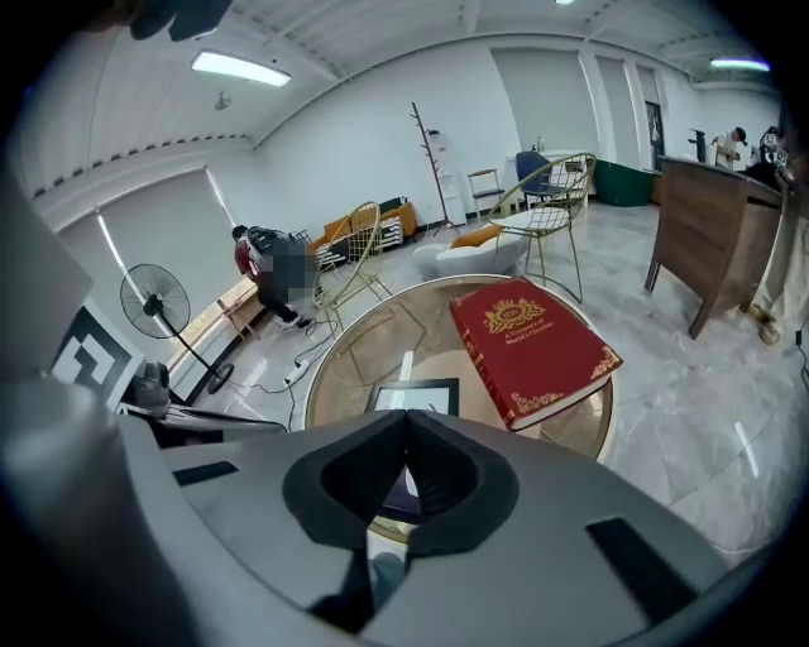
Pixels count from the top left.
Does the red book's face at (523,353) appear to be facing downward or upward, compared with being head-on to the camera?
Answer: up
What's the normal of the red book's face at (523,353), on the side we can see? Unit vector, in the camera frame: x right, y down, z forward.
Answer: (-0.35, -0.74, -0.57)
